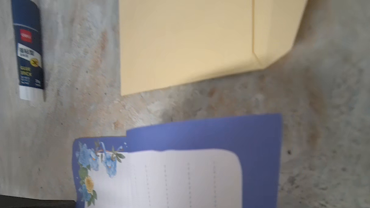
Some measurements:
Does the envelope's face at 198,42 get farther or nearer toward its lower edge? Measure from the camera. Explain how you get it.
Normal (right, down, forward): x=-0.63, y=-0.14, z=-0.77
Result: Nearer.

